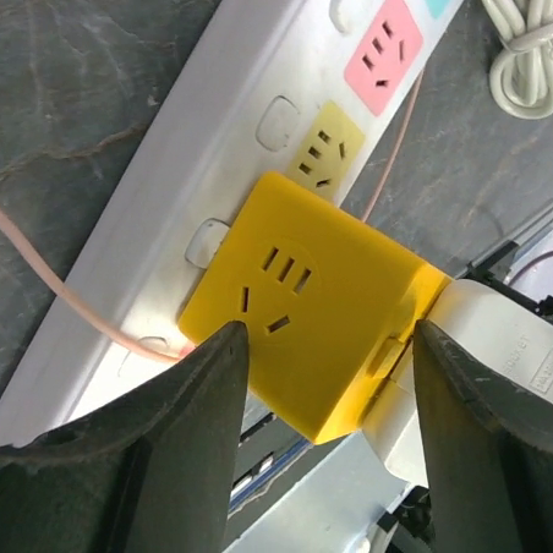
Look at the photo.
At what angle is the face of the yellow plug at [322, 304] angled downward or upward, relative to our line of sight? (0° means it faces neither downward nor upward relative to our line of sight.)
3° up
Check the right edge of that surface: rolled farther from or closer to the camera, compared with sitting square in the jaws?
closer
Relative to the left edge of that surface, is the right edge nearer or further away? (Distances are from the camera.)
nearer
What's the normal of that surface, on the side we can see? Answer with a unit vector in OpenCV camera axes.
x=-0.47, y=-0.09, z=-0.88
